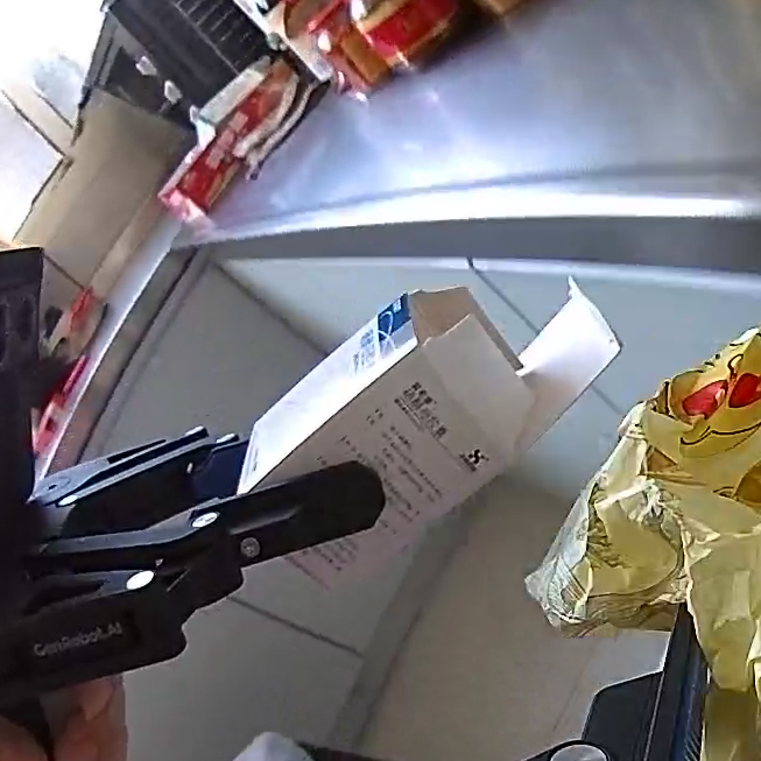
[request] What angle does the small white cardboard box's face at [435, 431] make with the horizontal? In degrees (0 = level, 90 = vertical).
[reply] 82 deg
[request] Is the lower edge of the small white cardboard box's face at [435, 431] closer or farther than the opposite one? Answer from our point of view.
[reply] farther
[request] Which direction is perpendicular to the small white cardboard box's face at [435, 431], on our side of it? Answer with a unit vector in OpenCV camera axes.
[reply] x=0.06, y=0.42, z=-0.91
